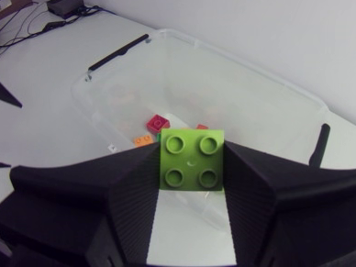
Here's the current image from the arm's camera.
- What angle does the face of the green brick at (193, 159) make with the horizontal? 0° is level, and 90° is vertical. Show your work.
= Normal (right, down, forward): [-0.02, 0.00, -1.00]
Up: [-0.01, -0.54, -0.84]
Result: 33°
